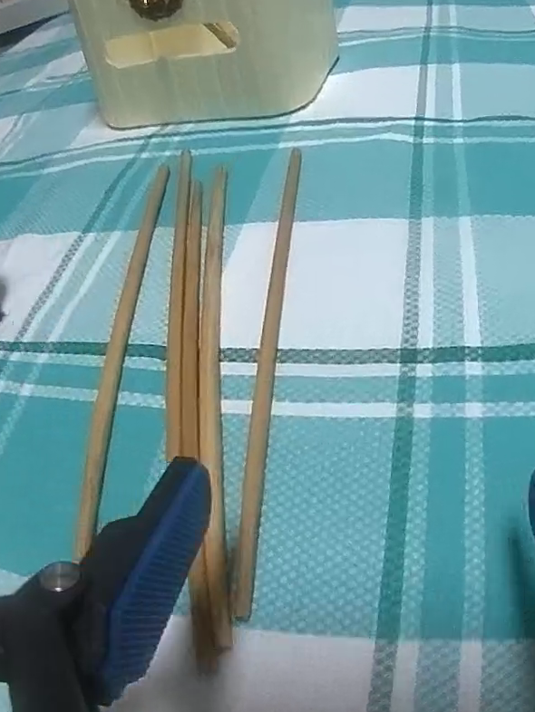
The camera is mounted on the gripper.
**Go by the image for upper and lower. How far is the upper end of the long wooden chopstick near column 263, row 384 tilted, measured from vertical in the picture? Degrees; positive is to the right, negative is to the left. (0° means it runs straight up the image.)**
7

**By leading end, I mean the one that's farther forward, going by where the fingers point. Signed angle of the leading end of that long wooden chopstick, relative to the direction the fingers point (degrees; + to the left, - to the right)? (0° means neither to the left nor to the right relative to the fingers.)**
2

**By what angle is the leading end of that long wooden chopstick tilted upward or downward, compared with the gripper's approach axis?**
Up by 30°.

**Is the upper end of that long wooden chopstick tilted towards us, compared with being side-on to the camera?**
No.

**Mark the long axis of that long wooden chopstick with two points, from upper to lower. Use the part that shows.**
column 297, row 149 and column 242, row 619

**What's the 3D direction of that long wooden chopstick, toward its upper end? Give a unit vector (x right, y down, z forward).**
(0.10, -0.76, 0.64)

